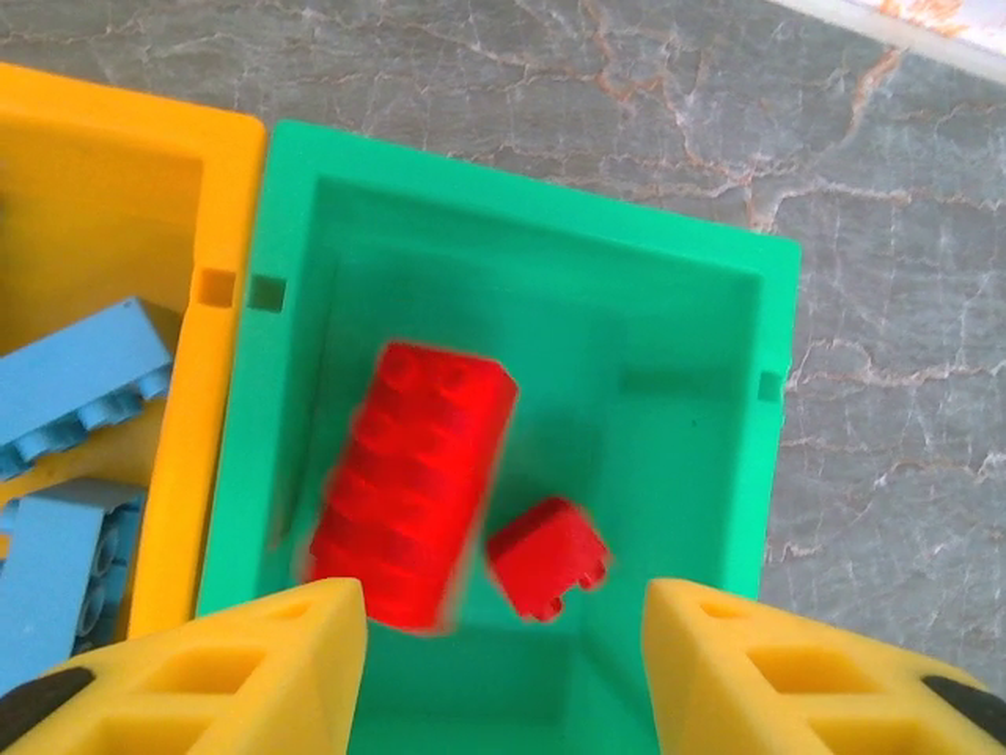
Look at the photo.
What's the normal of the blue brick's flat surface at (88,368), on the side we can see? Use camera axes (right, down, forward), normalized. (0.22, -0.07, -0.97)
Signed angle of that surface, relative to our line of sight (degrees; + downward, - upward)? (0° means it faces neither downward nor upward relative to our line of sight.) -5
